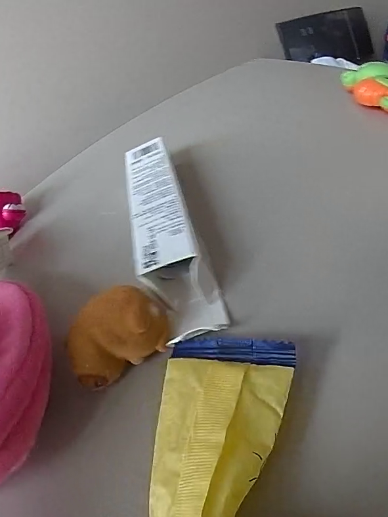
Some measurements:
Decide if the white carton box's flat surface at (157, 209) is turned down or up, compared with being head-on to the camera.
up
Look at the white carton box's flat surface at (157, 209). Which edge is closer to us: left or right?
the right edge
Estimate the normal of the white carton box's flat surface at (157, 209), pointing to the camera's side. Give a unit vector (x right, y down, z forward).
x=-0.37, y=-0.68, z=-0.64
